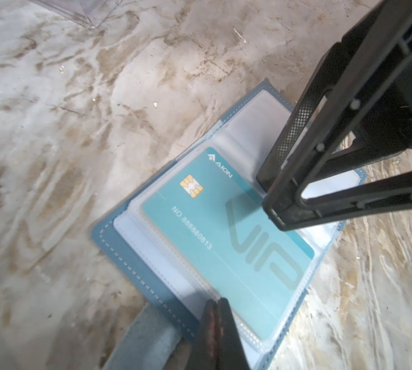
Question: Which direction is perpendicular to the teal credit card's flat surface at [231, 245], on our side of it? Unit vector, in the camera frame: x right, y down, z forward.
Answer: x=0.22, y=-0.40, z=-0.89

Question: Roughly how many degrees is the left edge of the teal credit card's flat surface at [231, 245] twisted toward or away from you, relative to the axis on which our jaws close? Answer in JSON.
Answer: {"direction": "toward", "degrees": 15}

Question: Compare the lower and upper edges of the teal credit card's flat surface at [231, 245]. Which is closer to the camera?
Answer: The lower edge.

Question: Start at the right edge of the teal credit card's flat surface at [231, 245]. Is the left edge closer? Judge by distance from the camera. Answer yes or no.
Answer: Yes.

